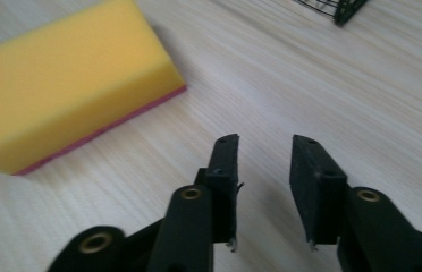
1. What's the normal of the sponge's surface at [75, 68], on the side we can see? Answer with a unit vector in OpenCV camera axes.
x=-0.15, y=-0.38, z=-0.91
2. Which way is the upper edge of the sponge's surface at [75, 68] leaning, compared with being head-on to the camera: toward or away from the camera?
Away.
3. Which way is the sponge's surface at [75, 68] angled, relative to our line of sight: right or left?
Left.
